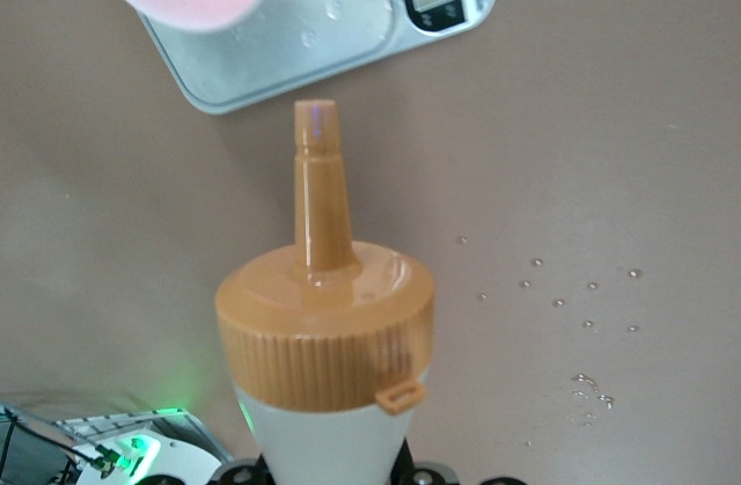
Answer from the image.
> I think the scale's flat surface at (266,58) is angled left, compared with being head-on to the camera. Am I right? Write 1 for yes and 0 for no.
1
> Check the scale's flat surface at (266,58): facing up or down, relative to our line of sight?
Down.
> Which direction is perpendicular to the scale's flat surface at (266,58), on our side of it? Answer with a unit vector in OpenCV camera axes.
(-0.09, 0.57, -0.81)
